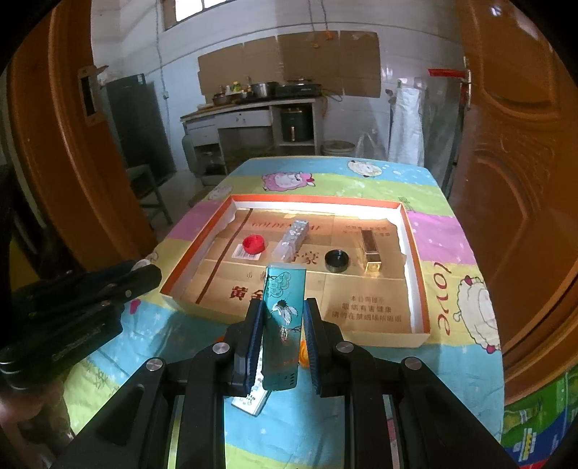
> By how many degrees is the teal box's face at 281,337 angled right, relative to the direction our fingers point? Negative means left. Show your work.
Normal (right, down, forward): x=0.15, y=-0.39, z=-0.91
Fingers: x=-0.02, y=-0.20, z=0.98
Result: 9
